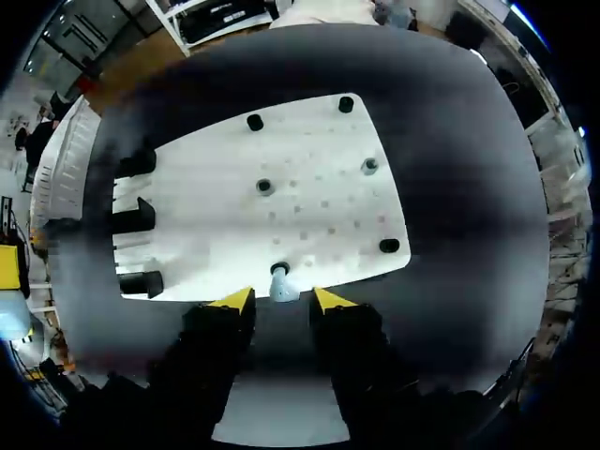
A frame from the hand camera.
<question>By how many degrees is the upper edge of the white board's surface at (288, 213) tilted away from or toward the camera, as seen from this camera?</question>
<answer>9 degrees away</answer>
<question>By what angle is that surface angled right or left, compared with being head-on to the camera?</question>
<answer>7 degrees left</answer>
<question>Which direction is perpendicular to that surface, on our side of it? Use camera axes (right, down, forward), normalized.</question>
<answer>x=-0.07, y=-0.09, z=-0.99</answer>
